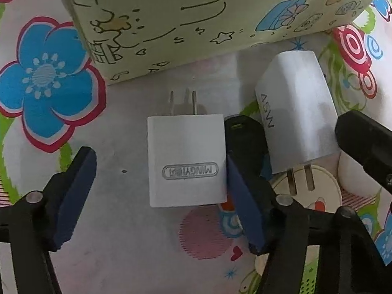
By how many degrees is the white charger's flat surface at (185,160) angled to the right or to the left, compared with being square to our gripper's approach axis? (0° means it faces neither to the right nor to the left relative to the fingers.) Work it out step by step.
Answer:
Normal (right, down, forward): x=0.14, y=-0.04, z=-0.99
Fingers: x=-0.16, y=-0.49, z=0.86
Result: 2 degrees left
